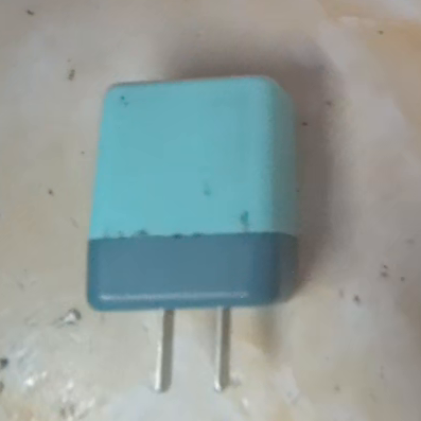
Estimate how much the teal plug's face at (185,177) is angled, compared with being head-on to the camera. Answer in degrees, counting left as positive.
20

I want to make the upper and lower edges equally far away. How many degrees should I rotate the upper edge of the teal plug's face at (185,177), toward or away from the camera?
Turn it 11° toward the camera.

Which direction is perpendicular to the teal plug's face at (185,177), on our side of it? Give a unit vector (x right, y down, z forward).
[-0.31, -0.15, -0.94]

